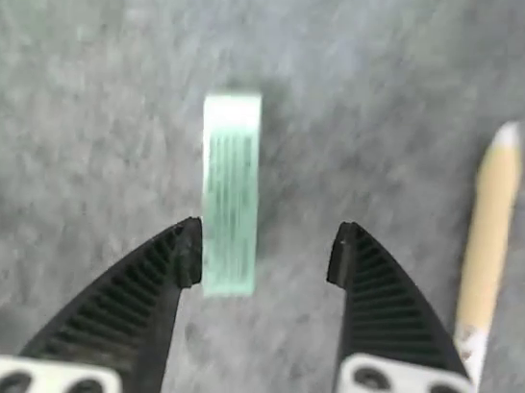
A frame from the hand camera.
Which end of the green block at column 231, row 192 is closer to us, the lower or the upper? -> Upper.
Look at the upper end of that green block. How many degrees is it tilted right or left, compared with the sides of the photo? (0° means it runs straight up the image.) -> 2° right.
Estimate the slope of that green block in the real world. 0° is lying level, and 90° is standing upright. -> 1°.
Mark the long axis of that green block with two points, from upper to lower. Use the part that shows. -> column 235, row 91 and column 226, row 296
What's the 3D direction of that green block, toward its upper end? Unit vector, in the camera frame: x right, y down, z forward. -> x=0.06, y=-0.96, z=-0.29
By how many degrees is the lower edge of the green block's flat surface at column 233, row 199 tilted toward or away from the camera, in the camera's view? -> 17° away.
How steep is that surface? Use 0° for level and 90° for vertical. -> 3°.
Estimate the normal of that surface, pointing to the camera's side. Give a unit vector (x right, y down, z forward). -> x=0.15, y=0.29, z=-0.95
